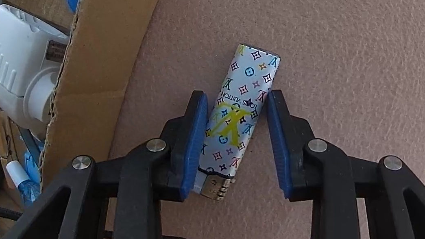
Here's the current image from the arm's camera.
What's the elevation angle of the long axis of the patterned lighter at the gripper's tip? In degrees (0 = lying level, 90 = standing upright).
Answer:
1 degree
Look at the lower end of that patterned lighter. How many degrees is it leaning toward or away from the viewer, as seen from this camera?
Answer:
away by 9 degrees
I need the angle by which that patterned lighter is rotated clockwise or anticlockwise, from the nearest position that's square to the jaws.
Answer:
clockwise by 20 degrees
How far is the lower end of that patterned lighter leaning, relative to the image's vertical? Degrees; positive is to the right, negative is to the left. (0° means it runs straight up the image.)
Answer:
-19
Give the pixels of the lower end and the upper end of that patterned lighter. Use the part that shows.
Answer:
(207, 197) and (258, 48)
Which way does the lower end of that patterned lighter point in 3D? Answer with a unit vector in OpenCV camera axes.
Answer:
x=-0.32, y=0.94, z=0.15
